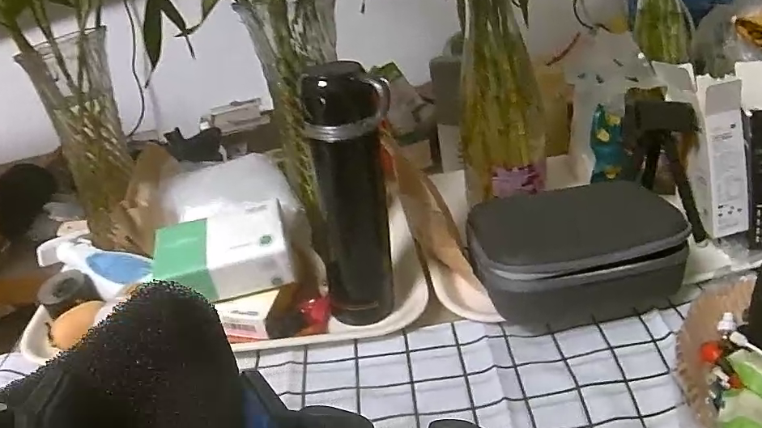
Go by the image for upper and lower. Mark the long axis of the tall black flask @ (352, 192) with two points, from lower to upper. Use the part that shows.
(360, 324) and (337, 61)
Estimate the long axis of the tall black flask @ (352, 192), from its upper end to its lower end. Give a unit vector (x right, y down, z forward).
(0.04, 0.88, 0.48)
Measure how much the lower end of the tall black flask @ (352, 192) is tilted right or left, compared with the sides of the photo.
right by 5°
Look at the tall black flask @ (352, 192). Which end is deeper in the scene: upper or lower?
lower
